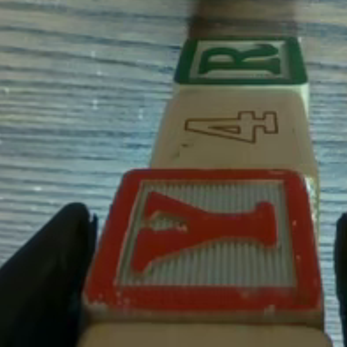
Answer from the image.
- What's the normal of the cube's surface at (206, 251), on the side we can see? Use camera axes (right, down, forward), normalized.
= x=-0.05, y=-0.81, z=-0.59
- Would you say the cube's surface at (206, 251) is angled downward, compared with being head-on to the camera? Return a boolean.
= False
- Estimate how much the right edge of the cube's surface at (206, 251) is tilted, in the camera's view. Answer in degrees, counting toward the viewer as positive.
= 2
